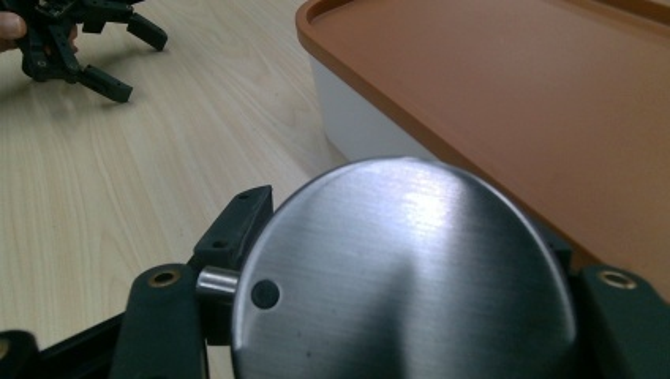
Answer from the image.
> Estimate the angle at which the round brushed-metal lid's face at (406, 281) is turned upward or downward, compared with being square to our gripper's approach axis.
40 degrees up
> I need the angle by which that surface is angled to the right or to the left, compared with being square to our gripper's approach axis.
2 degrees left
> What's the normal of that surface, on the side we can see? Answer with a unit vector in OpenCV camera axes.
[-0.01, -0.37, -0.93]
